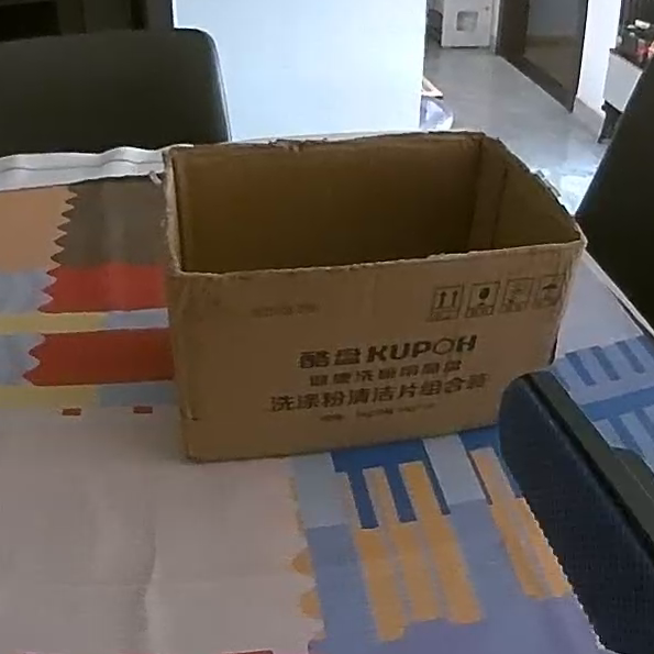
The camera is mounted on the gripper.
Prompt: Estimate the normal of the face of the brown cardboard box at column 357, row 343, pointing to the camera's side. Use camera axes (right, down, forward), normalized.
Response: x=0.18, y=0.66, z=-0.73

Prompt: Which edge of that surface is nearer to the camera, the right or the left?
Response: left

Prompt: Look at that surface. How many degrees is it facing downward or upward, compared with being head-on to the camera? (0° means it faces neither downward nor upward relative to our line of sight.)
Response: down by 44 degrees

